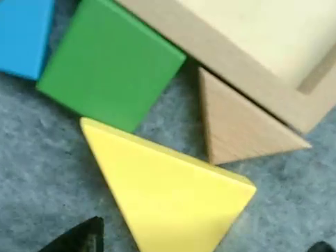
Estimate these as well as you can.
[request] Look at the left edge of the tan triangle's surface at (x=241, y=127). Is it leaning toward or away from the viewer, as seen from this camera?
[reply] Toward.
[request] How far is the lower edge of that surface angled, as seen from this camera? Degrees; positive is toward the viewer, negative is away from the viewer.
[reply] -17
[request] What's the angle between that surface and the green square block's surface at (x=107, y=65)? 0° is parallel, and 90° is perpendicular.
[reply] 2 degrees.
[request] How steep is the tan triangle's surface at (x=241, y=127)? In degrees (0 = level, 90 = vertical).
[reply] 2 degrees.
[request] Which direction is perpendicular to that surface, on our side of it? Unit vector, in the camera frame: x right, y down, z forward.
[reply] x=0.08, y=0.26, z=-0.96
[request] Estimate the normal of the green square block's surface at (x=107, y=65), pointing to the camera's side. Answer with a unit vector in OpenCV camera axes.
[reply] x=0.13, y=0.26, z=-0.96
